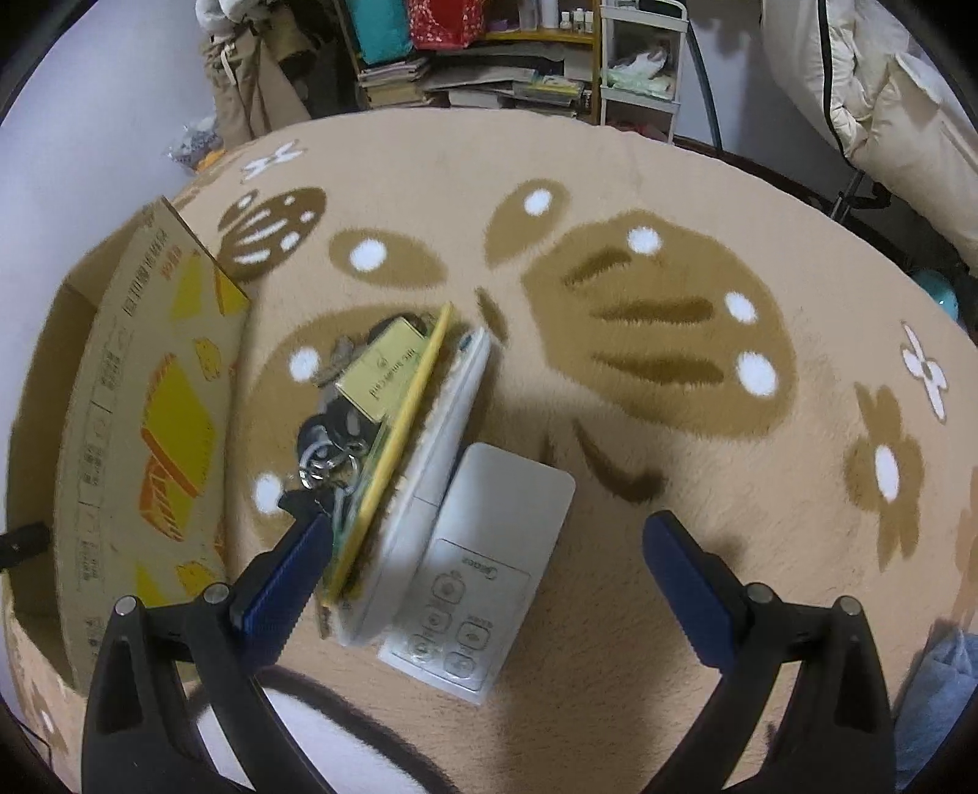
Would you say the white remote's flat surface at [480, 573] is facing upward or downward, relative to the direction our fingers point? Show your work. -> Normal (right, down, forward): x=-0.09, y=-0.39, z=-0.92
Fingers: x=-0.01, y=-0.23, z=0.97
Result: Upward.
